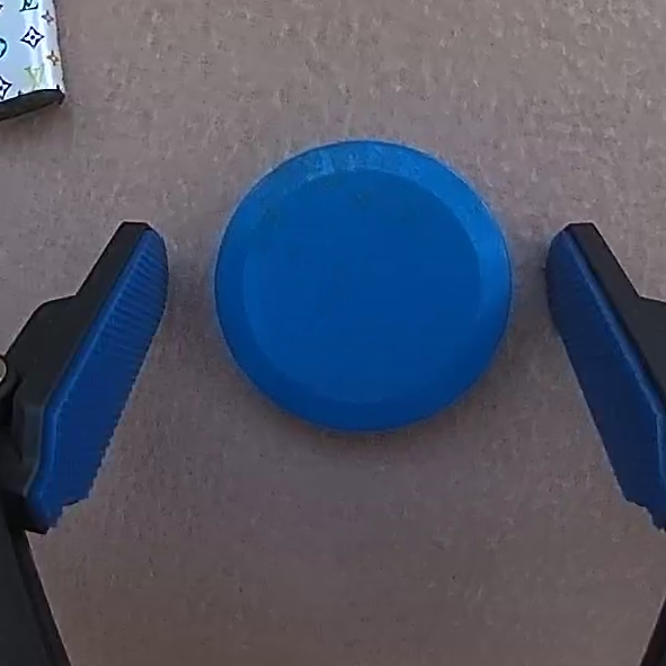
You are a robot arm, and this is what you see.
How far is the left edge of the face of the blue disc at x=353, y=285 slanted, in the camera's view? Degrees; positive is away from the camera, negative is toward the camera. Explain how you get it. Normal (right, down, forward): (-0.08, 0.14, -0.99)
Result: 3
